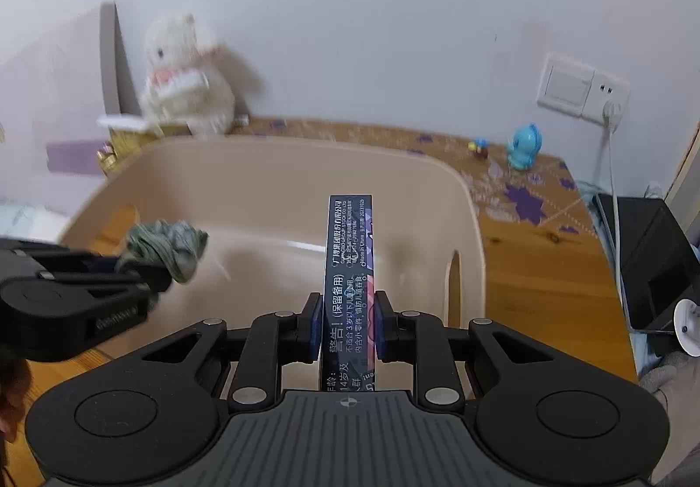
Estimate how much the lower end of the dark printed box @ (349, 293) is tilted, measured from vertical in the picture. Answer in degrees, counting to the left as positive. 1
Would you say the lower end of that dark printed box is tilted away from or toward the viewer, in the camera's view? Toward.
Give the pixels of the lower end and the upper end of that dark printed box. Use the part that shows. (347, 391) and (351, 195)
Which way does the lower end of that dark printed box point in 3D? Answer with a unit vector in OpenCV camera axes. x=-0.02, y=0.80, z=-0.60
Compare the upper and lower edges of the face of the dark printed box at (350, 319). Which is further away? Upper.
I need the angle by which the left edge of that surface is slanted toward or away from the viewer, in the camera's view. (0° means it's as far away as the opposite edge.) Away by 3 deg.
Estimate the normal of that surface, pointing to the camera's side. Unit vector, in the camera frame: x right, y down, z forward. x=-0.06, y=-0.60, z=-0.80
